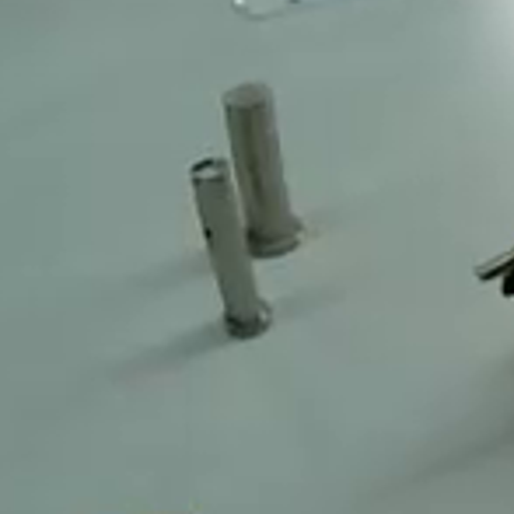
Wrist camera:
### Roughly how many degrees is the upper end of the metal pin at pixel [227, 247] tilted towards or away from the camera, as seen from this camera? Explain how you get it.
Ends: upper [205, 158]; lower [253, 335]
Axis, lower to upper (right, down, forward): (-0.21, -0.78, -0.59)
Result: Towards by 35 degrees.

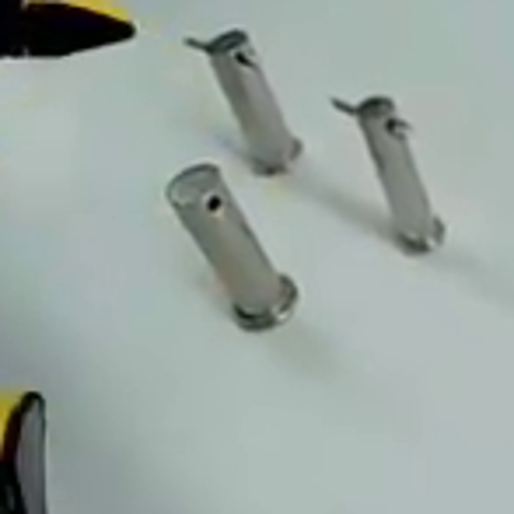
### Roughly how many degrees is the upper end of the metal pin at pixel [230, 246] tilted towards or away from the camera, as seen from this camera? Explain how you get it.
Ends: upper [184, 170]; lower [279, 321]
Axis, lower to upper (right, down, forward): (-0.38, -0.64, -0.67)
Result: Towards by 41 degrees.

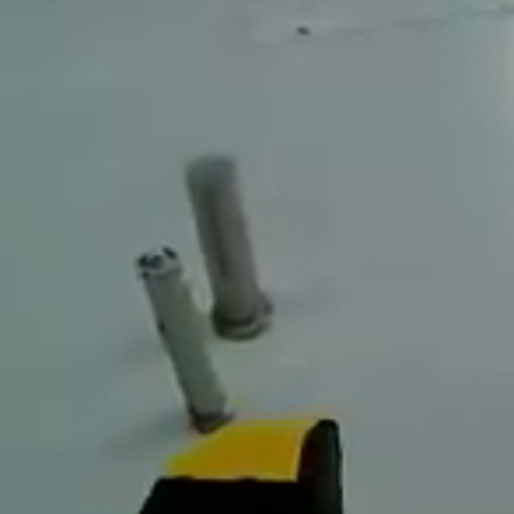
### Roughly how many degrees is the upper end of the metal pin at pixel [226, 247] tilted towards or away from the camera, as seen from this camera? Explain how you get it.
Ends: upper [208, 157]; lower [248, 337]
Axis, lower to upper (right, down, forward): (-0.16, -0.80, -0.58)
Result: Towards by 35 degrees.

